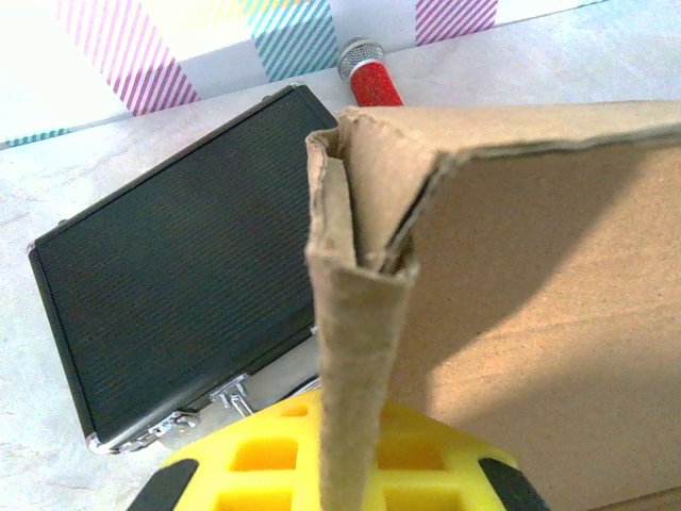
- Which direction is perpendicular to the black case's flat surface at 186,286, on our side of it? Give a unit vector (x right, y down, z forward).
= [-0.15, -0.37, -0.92]
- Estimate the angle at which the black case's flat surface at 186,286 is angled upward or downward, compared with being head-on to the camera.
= up by 20 deg
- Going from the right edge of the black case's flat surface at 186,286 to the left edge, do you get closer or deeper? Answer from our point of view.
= deeper
